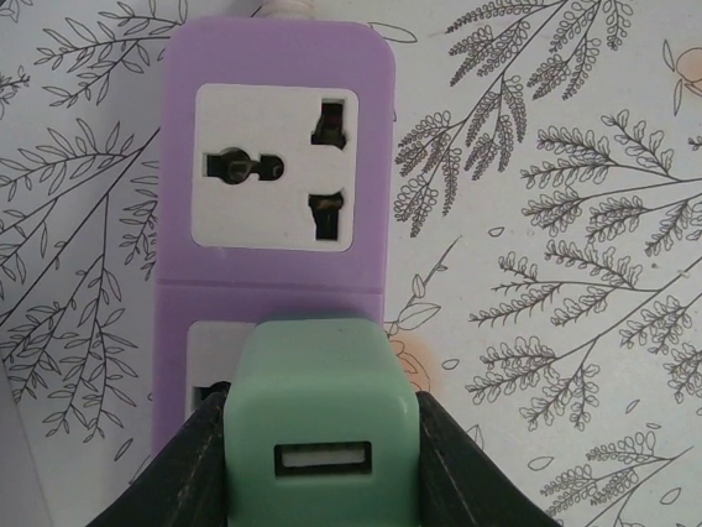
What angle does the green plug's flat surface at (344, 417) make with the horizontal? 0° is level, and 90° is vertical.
5 degrees
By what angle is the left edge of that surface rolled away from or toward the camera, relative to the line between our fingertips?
3 degrees toward
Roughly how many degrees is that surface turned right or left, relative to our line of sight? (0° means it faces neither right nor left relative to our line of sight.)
5 degrees right
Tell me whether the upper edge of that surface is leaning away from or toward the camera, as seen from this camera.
toward
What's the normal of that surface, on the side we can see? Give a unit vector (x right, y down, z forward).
x=0.10, y=0.19, z=-0.98
